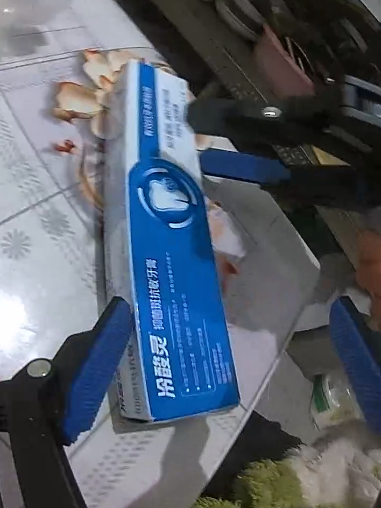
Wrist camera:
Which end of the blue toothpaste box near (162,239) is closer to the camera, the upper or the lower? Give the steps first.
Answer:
Ends: lower (192,417); upper (146,60)
Axis, upper to lower (right, down, forward): x=0.15, y=0.93, z=-0.33
Result: Lower.
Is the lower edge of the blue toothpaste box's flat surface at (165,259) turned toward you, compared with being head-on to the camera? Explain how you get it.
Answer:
Normal (right, down, forward): x=0.55, y=-0.35, z=-0.76
Result: Yes.
